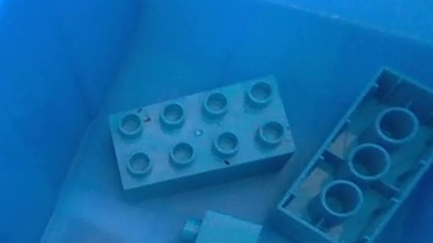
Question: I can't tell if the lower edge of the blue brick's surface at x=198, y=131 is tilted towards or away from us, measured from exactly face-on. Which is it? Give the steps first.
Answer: Normal (right, down, forward): (0.10, -0.39, -0.91)
Result: Towards.

